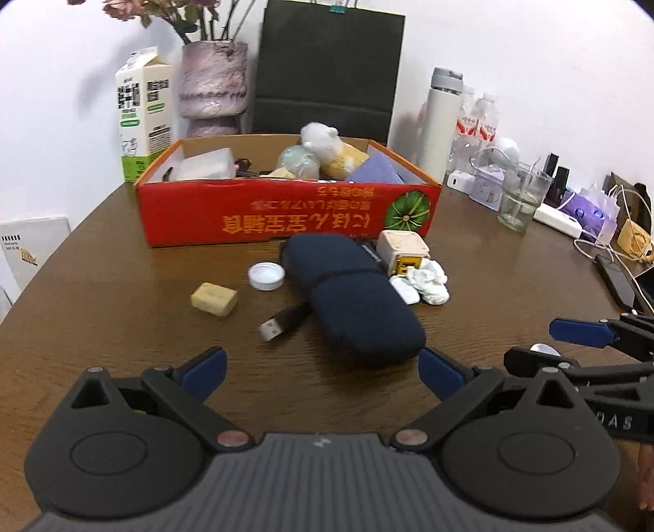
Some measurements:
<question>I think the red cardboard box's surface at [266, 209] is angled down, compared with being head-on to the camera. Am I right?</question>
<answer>yes</answer>
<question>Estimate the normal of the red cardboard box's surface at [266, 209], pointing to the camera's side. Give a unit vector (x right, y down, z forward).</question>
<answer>(0.23, 0.61, -0.76)</answer>
